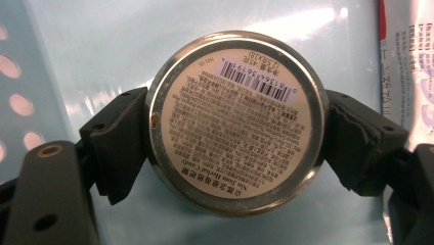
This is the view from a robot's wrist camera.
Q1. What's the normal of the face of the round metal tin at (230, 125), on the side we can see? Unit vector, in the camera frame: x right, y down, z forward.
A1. (-0.02, 0.07, -1.00)

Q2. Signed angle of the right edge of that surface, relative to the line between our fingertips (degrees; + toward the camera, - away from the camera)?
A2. 1

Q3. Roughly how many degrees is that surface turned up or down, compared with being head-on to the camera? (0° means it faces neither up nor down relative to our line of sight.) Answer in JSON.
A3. {"direction": "down", "degrees": 4}

